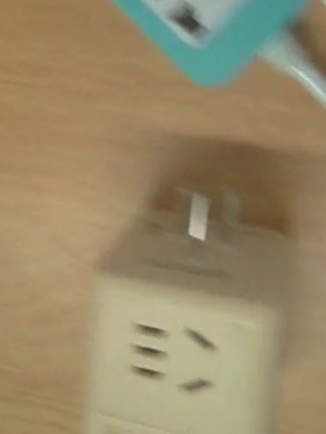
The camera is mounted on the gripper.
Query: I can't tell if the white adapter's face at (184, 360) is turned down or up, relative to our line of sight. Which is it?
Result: down
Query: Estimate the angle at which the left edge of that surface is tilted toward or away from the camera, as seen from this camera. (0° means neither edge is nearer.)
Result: away by 15 deg
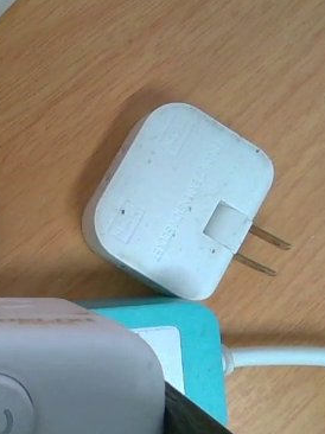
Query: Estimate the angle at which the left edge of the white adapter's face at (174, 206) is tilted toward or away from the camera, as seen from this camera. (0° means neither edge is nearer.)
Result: toward by 26 deg
